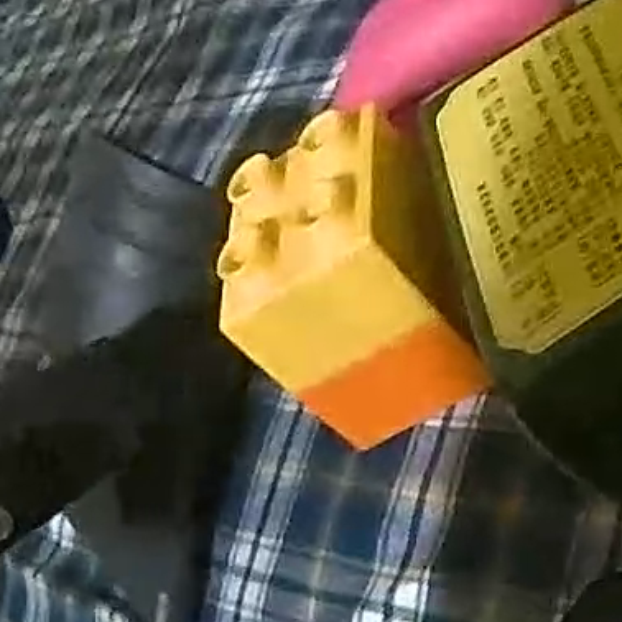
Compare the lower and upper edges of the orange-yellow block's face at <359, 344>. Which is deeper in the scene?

The lower edge.

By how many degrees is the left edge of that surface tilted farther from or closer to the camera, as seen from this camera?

Farther from the camera by 1°.

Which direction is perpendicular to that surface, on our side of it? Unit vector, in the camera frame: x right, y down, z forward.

[-0.05, 0.74, -0.67]

